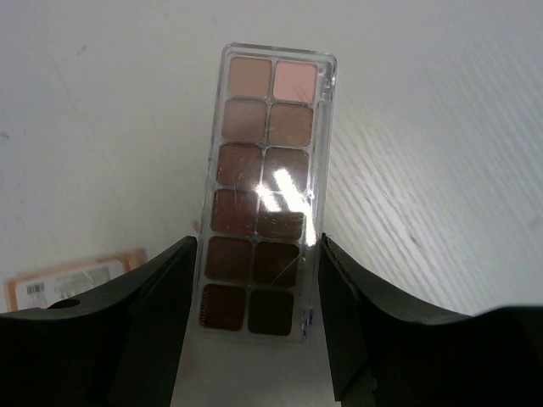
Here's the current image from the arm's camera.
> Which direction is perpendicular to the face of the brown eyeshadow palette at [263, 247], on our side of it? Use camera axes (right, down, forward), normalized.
x=-0.07, y=-0.10, z=-0.99
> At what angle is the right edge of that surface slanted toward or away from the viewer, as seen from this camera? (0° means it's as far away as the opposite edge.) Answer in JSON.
{"direction": "toward", "degrees": 6}
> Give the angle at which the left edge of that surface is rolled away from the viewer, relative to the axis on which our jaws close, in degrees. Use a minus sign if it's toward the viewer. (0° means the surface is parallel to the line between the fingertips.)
4
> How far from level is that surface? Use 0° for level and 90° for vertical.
4 degrees
